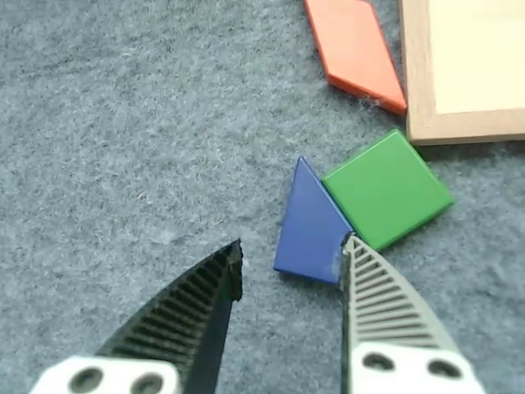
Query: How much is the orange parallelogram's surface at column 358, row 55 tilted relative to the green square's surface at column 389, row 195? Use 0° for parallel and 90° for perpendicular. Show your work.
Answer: Normal (right, down, forward): x=-0.20, y=-0.18, z=-0.96
Other normal: x=-0.21, y=-0.18, z=-0.96
Result: 1°
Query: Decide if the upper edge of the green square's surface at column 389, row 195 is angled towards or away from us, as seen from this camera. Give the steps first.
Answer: Normal (right, down, forward): x=-0.21, y=-0.18, z=-0.96
Result: away
